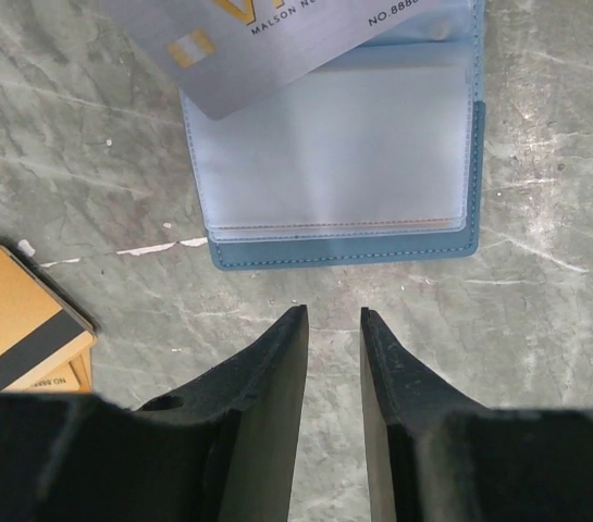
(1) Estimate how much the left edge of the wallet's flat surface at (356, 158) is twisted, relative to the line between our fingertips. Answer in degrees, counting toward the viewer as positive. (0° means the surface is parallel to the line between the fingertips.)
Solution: -7
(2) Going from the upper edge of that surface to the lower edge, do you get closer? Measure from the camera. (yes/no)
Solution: no
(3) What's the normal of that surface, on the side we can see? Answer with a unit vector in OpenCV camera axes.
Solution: [-0.23, 0.41, -0.88]
